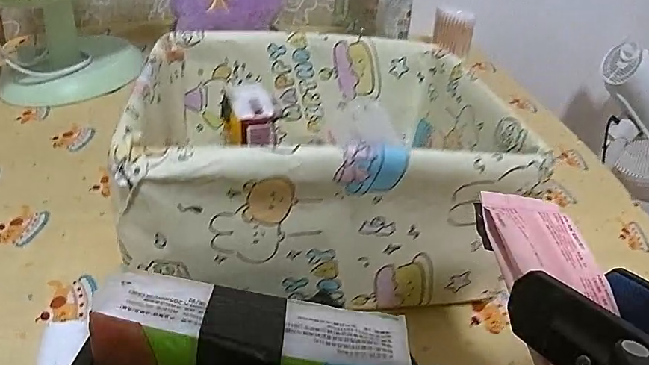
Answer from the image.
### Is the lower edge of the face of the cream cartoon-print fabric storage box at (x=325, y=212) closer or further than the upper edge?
further

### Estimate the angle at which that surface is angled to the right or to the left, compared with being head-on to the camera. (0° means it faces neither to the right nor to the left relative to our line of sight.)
15 degrees to the right

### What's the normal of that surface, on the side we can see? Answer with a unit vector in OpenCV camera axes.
x=0.21, y=0.58, z=-0.79

